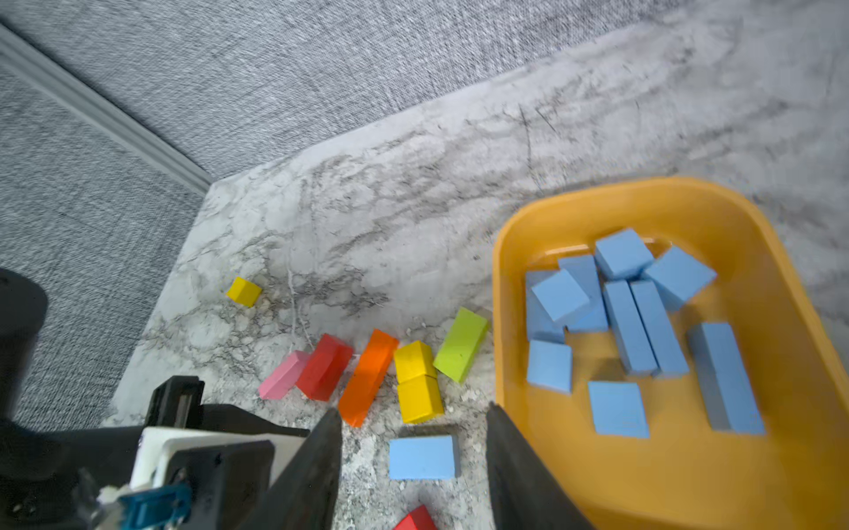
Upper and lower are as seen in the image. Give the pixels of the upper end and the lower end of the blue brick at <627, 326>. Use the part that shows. <612, 281> and <643, 375>
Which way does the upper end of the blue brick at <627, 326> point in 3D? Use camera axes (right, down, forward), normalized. (-0.02, -0.88, 0.47)
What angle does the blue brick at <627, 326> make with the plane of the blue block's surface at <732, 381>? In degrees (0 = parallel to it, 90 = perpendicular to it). 0°.
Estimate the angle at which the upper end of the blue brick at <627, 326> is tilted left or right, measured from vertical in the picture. Left by 18°.
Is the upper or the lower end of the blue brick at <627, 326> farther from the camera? Upper.
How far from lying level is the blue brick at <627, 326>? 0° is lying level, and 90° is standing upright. 0°.
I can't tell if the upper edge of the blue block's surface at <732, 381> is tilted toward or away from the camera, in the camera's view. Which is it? Away.
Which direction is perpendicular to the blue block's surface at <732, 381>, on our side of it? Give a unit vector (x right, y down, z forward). (-0.38, -0.43, -0.82)
